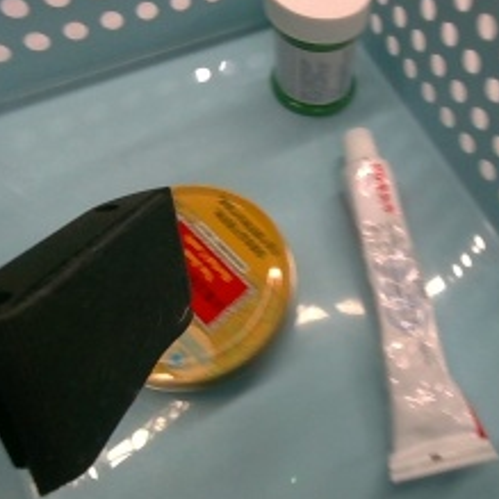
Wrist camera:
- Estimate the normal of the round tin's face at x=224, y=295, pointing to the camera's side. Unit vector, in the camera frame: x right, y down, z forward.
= [-0.13, -0.38, -0.92]
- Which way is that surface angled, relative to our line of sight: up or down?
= up
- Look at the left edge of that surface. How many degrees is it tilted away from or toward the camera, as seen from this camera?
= away from the camera by 11°
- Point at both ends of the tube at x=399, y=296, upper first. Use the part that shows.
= x=355, y=129 and x=445, y=473
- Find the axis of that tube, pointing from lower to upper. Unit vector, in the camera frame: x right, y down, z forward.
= [-0.14, -0.91, 0.39]
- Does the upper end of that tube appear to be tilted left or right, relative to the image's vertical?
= left
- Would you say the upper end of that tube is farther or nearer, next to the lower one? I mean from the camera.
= farther
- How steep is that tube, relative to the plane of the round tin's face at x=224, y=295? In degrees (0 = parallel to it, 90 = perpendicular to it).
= 0°
